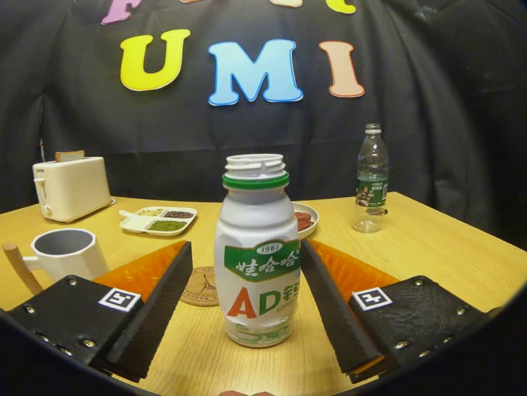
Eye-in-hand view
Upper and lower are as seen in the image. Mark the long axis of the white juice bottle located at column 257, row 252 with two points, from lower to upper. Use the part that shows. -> column 257, row 347 and column 255, row 154
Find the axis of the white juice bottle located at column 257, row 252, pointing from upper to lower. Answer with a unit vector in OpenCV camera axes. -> [0.01, 0.99, 0.15]
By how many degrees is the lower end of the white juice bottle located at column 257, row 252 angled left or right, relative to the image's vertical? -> 0 deg
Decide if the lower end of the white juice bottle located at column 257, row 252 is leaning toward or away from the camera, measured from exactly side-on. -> Away
